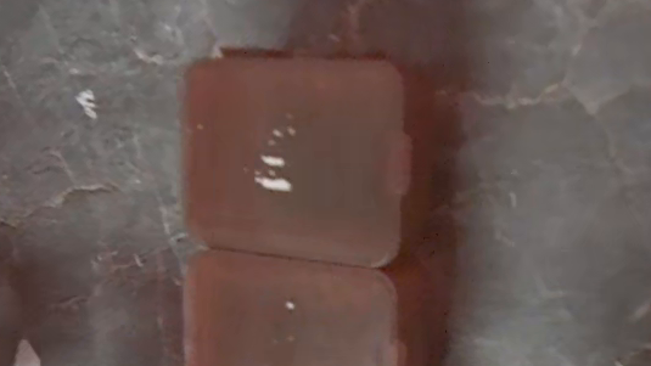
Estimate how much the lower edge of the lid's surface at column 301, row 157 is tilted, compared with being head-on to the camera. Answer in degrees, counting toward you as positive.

-3

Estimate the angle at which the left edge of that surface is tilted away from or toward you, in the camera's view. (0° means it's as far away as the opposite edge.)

32° away from me

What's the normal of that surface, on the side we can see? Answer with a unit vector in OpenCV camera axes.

(-0.51, 0.07, -0.86)

